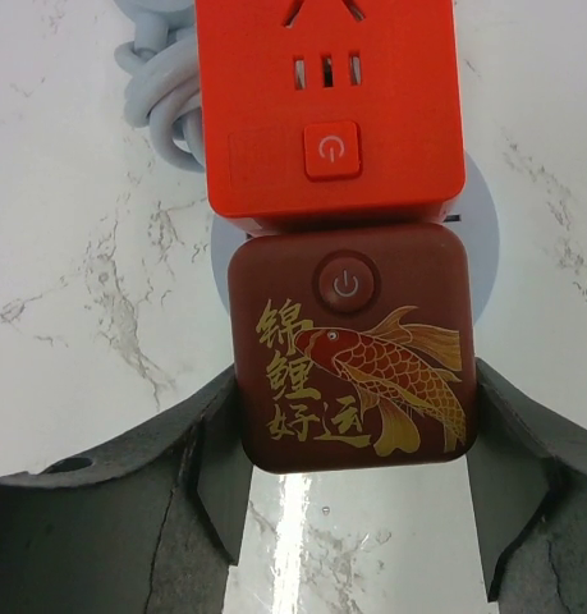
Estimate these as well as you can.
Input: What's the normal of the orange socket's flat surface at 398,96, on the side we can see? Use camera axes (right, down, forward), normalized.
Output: [-0.17, 0.03, -0.98]
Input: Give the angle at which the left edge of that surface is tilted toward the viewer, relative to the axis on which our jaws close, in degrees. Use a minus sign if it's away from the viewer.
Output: -1
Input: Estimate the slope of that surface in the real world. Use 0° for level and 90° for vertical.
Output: 3 degrees
